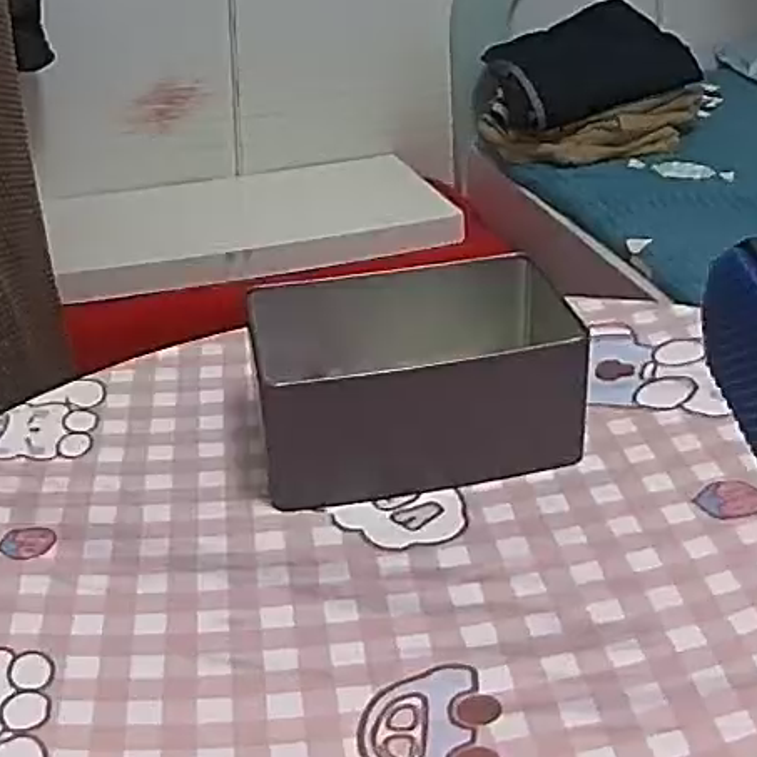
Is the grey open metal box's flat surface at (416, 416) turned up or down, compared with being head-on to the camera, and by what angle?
34 degrees down
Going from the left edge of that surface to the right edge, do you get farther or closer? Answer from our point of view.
farther
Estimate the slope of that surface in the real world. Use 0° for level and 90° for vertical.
90 degrees
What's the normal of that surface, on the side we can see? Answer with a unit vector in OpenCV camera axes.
(0.18, 0.51, -0.84)
